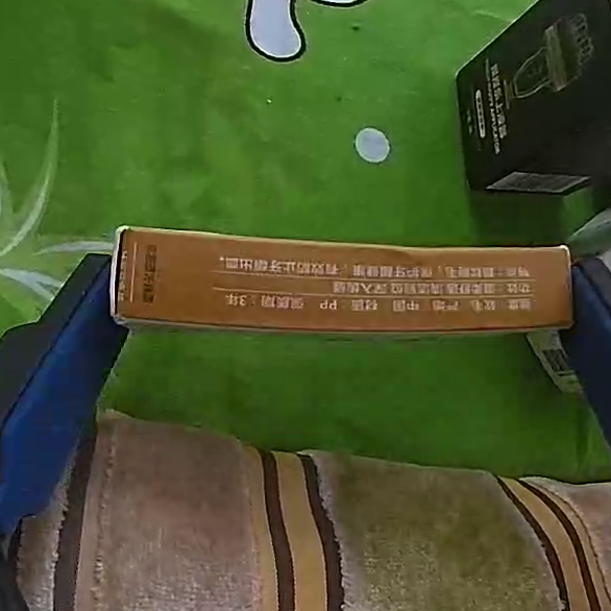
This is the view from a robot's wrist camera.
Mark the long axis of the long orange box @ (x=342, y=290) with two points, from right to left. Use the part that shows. (x=572, y=289) and (x=112, y=274)
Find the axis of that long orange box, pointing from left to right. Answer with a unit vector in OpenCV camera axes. x=0.99, y=0.04, z=0.09
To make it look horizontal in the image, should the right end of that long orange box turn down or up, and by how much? Turn it up by 2 deg
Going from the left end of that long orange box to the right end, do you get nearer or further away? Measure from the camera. Further away
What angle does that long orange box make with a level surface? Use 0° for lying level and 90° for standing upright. 12 deg
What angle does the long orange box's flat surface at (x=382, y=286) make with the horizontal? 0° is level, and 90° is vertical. 13 deg
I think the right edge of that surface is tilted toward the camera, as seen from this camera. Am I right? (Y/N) N
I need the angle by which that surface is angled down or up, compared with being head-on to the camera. Up by 7 deg
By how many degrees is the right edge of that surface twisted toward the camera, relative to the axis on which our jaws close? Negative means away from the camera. -7
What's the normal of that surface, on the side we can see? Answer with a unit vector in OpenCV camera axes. x=0.09, y=-0.09, z=-0.99
